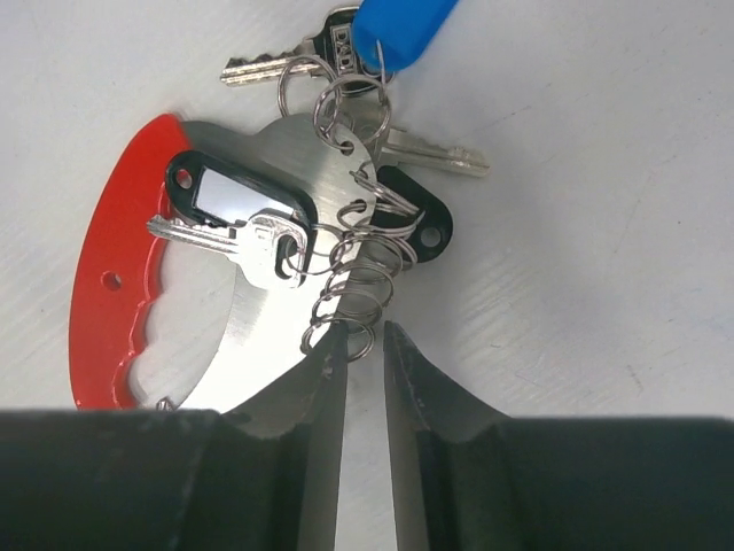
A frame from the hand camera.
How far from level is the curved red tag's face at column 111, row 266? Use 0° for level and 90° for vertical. 1 degree
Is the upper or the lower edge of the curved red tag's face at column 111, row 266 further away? the lower edge
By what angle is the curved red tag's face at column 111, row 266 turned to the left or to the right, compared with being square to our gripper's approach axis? to the left by 4 degrees
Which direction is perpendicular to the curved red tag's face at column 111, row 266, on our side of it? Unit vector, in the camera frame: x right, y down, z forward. x=-0.06, y=0.19, z=-0.98
